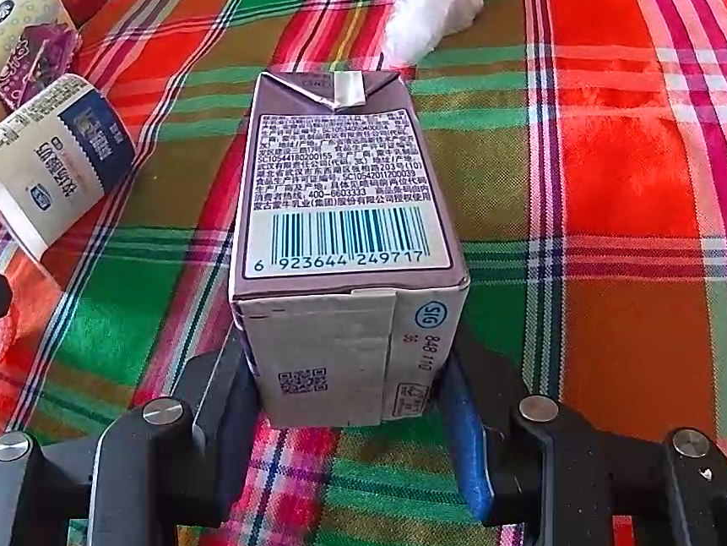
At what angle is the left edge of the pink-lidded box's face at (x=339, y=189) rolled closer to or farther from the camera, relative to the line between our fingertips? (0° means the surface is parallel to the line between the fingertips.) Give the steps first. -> Normal (right, down, forward): x=0.00, y=-0.63, z=-0.78
Line between the fingertips: x=1.00, y=0.00, z=0.04
Result: 2° farther from the camera
